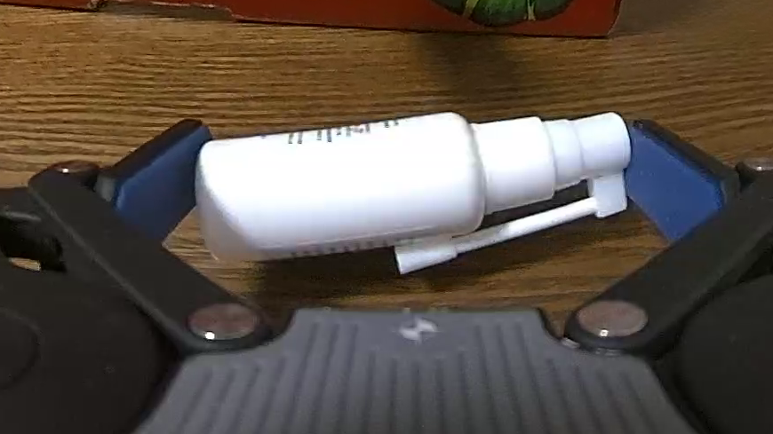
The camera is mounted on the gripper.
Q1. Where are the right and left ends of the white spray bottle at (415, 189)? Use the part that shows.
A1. (633, 154) and (195, 208)

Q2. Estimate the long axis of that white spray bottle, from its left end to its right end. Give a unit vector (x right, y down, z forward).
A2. (0.98, -0.12, 0.12)

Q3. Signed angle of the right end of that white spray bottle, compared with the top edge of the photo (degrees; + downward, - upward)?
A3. -7

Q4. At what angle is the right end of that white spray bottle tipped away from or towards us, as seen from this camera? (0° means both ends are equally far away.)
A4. Away from us by 11 deg.

